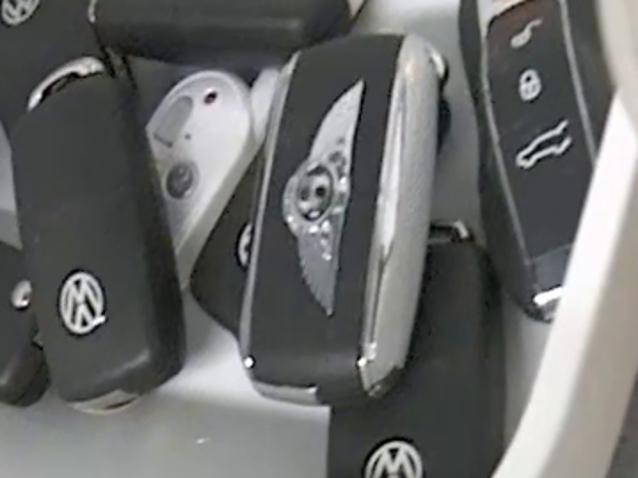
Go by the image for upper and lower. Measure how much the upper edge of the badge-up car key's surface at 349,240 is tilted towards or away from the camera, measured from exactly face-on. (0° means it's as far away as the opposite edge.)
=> 26° away.
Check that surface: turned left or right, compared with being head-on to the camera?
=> Left.
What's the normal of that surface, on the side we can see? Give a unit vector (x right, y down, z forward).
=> x=-0.50, y=-0.39, z=-0.77
